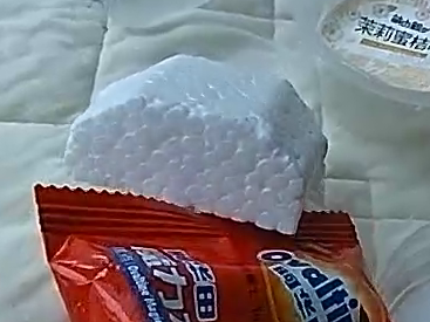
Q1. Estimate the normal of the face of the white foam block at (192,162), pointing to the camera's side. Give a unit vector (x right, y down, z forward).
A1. x=-0.06, y=0.08, z=-0.99

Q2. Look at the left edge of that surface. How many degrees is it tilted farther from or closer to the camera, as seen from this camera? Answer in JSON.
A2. {"direction": "farther", "degrees": 5}

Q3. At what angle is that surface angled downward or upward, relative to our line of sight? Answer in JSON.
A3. {"direction": "down", "degrees": 5}

